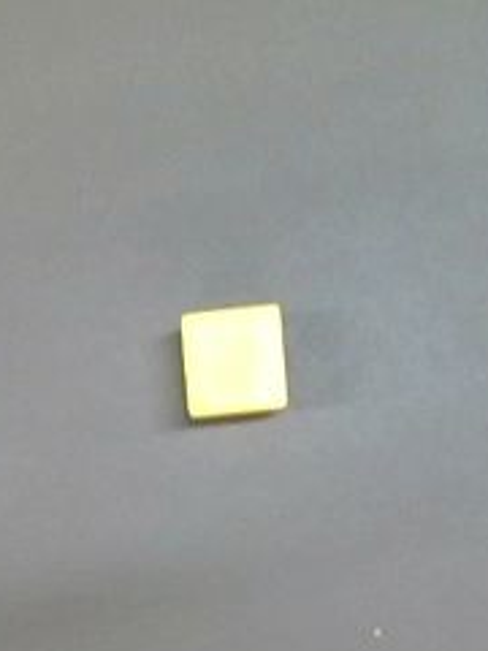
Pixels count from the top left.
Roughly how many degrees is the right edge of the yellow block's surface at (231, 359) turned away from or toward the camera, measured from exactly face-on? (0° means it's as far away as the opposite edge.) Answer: Toward the camera by 1 deg
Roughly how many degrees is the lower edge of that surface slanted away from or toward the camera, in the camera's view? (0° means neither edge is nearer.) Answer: Toward the camera by 3 deg
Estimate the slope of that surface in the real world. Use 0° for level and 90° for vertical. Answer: 3 deg
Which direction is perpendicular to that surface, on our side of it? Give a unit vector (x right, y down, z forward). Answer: (0.00, -0.08, -1.00)
